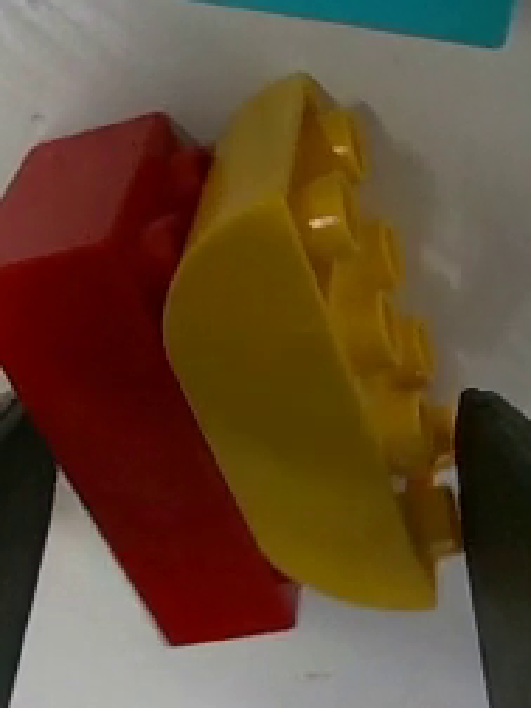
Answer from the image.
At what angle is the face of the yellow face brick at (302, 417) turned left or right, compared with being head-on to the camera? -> 8° left
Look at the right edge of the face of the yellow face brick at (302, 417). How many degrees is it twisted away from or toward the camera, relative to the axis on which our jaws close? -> 6° toward
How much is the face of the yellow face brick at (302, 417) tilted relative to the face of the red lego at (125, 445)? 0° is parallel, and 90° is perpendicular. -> 0°
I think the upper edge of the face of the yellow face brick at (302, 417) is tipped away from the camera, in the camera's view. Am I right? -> no
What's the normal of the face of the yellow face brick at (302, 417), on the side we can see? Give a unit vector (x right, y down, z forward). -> (-0.13, 0.61, -0.78)
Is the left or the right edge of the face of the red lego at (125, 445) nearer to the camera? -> right
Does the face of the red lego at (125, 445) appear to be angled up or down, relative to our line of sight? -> down
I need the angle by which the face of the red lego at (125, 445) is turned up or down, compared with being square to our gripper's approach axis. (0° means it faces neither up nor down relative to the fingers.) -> 16° up
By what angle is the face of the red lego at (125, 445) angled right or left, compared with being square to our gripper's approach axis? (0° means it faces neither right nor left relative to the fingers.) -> 6° left
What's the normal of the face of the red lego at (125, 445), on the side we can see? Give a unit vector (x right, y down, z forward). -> (-0.13, 0.61, -0.78)
